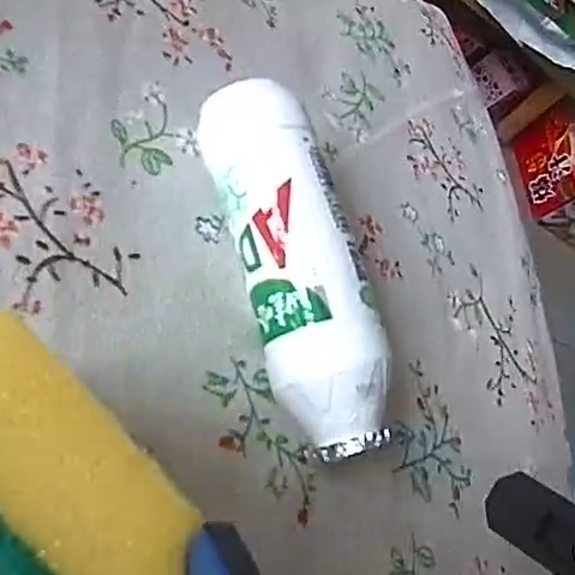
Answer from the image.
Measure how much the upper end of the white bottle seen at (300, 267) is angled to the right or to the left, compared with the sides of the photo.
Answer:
Left by 18°.
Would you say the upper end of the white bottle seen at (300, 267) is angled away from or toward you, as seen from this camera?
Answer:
Away.
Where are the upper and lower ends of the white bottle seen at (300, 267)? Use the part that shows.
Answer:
(233, 84) and (353, 455)
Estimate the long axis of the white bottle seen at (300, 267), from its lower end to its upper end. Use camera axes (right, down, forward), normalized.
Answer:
x=-0.29, y=-0.92, z=0.25
